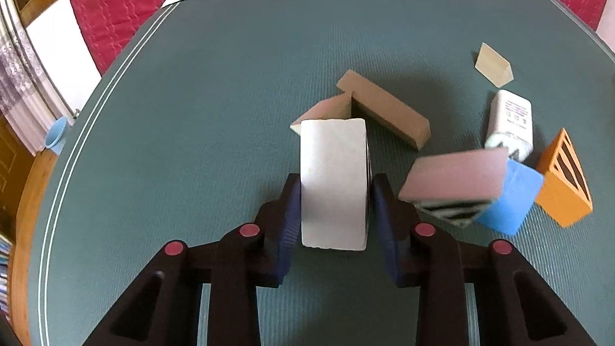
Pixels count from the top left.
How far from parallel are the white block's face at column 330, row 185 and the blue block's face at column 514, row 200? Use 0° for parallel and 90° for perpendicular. 14 deg
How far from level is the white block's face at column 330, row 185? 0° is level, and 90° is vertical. 33 deg
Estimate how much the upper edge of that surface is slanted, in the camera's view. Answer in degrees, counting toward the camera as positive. 7
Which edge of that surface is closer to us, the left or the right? right
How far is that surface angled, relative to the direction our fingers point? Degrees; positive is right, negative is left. -12
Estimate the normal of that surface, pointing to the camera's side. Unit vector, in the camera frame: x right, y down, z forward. [-0.29, 0.07, -0.95]
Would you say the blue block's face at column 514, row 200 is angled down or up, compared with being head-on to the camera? down
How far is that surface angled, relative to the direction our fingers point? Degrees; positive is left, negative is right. 24
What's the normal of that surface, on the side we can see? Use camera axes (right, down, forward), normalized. [-0.49, 0.16, -0.85]
